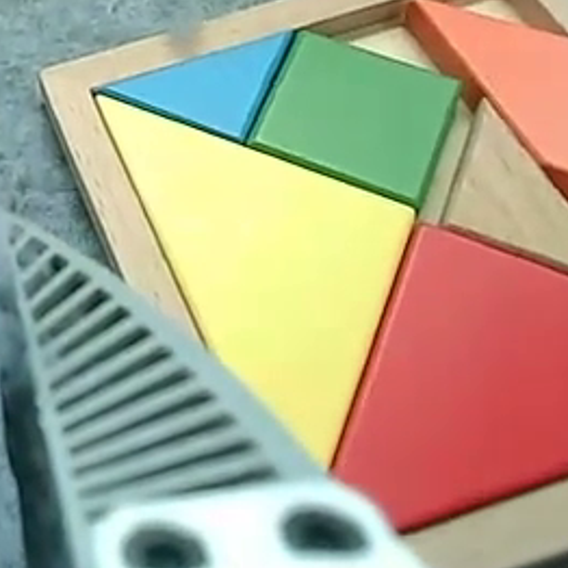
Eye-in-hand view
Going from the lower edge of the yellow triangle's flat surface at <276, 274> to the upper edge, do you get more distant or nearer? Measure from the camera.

More distant.

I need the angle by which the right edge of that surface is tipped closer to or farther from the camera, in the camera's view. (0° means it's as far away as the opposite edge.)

8° farther.

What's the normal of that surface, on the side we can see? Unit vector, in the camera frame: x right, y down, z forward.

(0.13, -0.45, -0.88)

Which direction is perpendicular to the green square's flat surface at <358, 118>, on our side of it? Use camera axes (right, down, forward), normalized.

(0.14, -0.45, -0.88)

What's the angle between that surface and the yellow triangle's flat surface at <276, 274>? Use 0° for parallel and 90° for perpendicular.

0°.

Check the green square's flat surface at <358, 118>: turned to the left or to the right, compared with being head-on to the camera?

Right.

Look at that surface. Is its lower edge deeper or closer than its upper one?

Closer.

